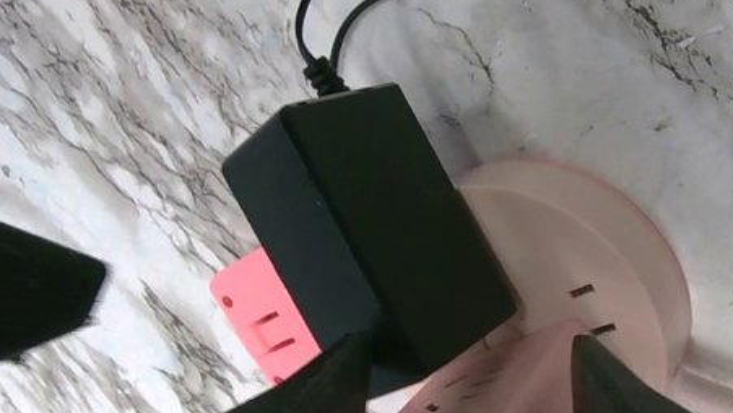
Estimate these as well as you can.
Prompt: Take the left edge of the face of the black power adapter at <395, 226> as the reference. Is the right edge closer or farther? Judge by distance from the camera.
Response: farther

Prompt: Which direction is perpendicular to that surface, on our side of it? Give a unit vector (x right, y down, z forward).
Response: [0.53, -0.34, -0.78]

